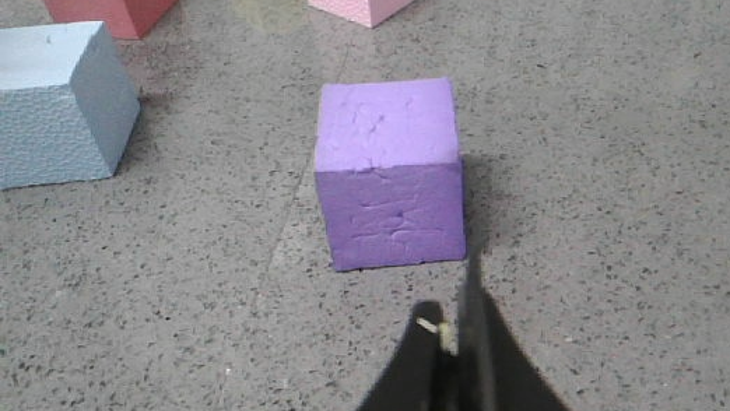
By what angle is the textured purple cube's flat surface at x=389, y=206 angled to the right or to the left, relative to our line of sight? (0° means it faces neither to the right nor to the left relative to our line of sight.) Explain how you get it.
Normal (right, down, forward): [-0.01, 0.68, -0.74]
Result: 2 degrees right.

